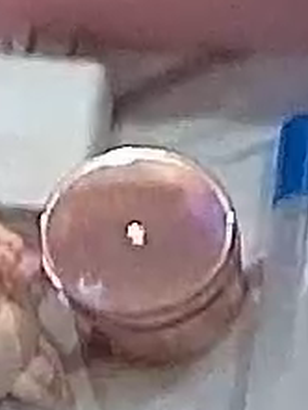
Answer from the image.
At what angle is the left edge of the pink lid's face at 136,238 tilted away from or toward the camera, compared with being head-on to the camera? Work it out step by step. Normal (right, down, forward): x=-0.08, y=-0.31, z=-0.95
Result: 6° away from the camera.
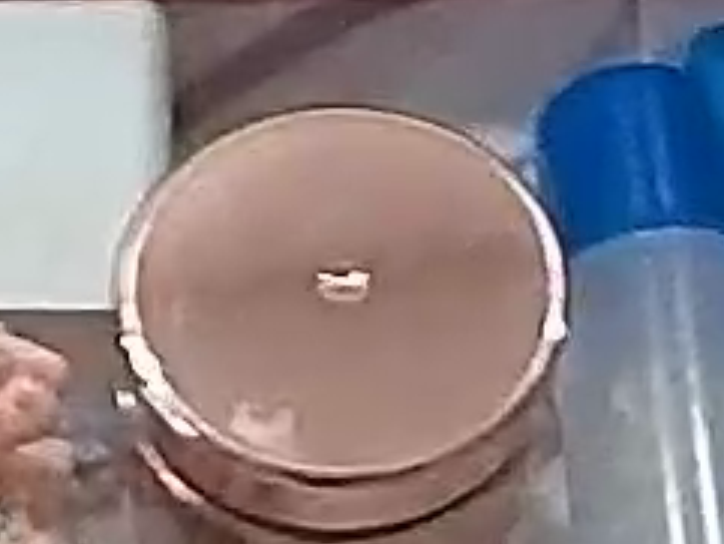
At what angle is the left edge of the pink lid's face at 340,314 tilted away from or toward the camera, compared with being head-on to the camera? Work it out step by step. Normal (right, down, forward): x=0.05, y=-0.48, z=-0.87
Result: 3° toward the camera.
